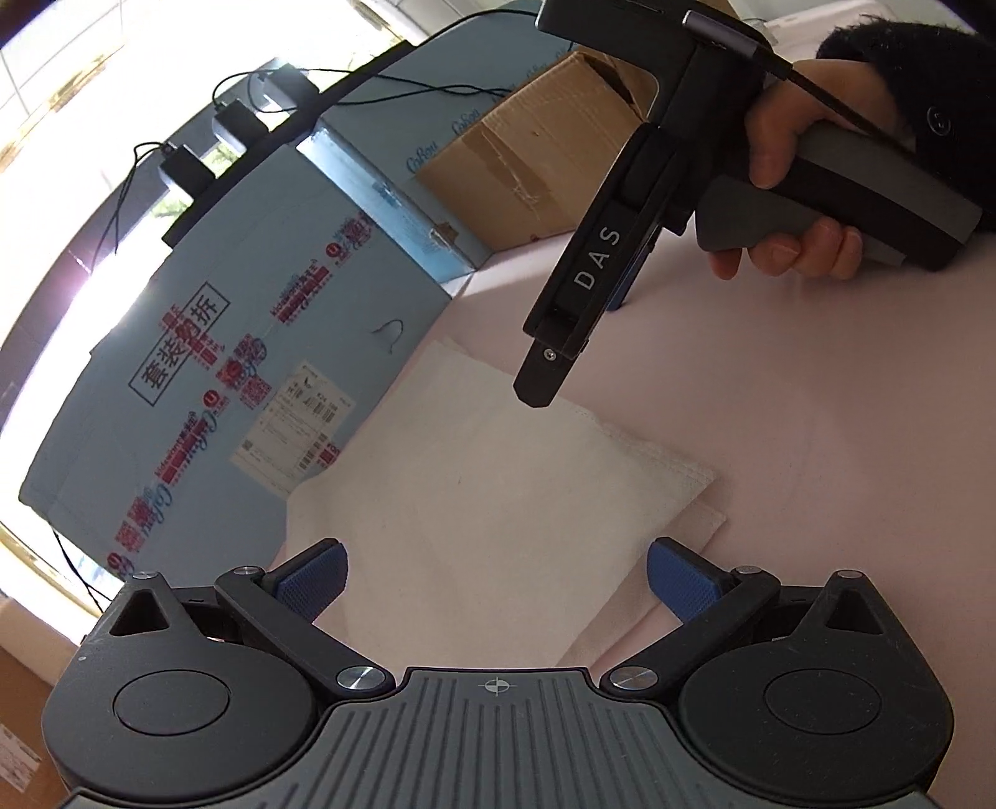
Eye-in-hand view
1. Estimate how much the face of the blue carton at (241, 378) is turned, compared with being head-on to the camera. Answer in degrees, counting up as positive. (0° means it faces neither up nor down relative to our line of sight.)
3
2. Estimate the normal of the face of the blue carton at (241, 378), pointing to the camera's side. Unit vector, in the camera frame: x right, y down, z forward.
x=0.55, y=0.00, z=-0.83
